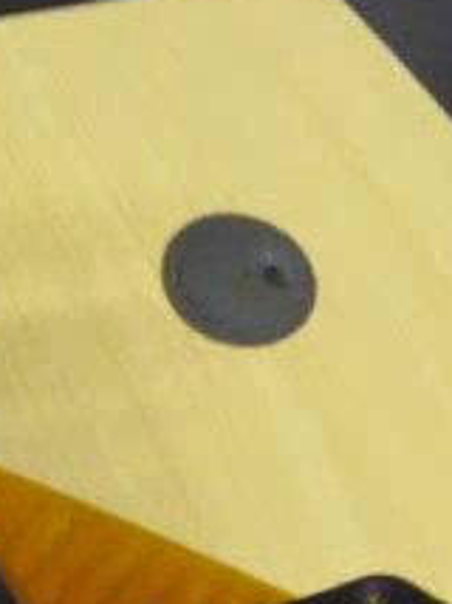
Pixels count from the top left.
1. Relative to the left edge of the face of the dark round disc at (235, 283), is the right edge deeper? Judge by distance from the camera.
yes
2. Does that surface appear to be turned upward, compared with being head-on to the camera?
yes
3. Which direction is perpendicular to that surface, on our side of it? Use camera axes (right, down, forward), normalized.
(0.38, -0.45, -0.81)
